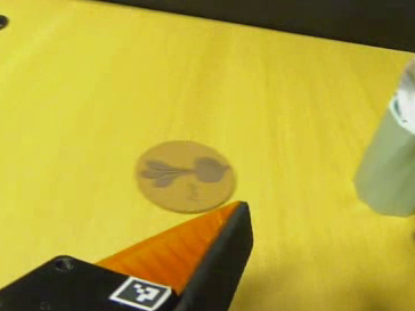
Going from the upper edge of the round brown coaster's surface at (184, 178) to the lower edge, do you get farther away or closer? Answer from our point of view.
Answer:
Closer
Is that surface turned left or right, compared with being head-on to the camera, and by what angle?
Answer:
Right by 5 deg
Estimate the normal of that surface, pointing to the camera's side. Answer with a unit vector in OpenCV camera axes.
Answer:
[0.12, -0.65, -0.75]
